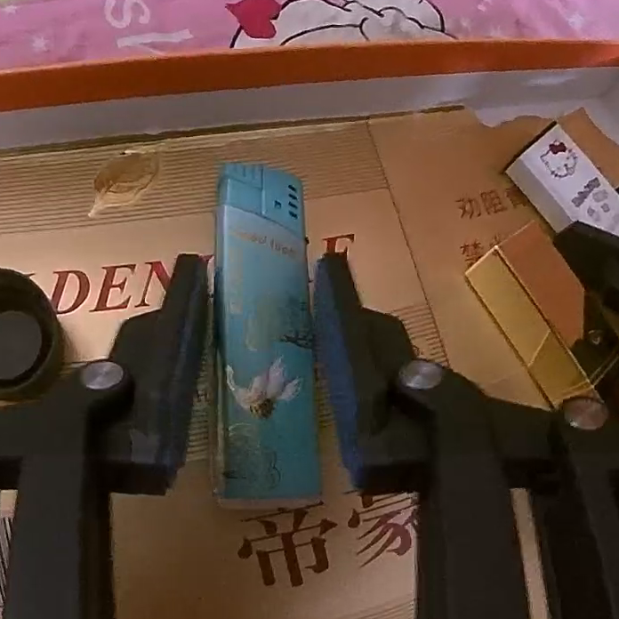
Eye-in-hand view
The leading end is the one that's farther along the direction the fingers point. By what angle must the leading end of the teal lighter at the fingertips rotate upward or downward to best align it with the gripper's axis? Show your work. Ends: upper [263, 161]; lower [266, 507]
Axis, lower to upper (right, down, forward): [-0.04, -0.95, 0.32]
Fingers: [-0.08, -0.56, 0.82]
Result: Turn it downward by 37 degrees.
